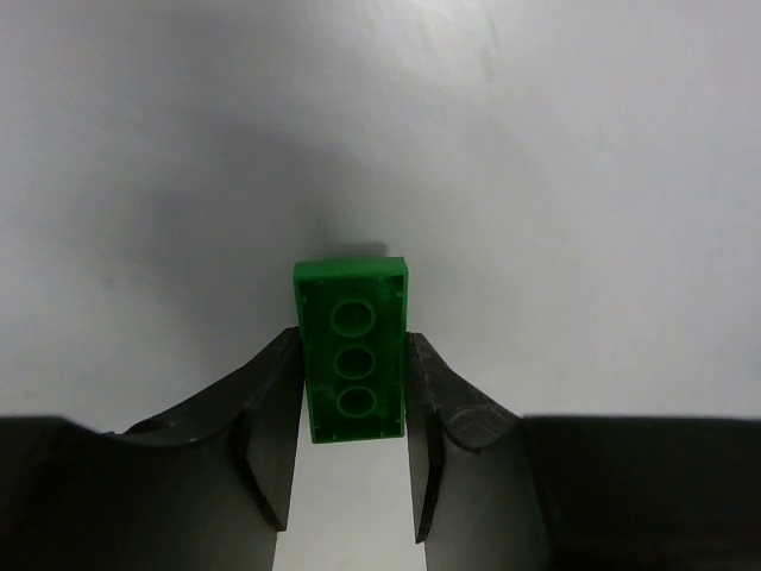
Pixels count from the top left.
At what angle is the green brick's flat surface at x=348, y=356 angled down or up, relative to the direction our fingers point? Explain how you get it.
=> Normal (right, down, forward): [0.12, 0.45, -0.89]
Fingers: [0.00, -0.77, 0.64]
Result: 23 deg up
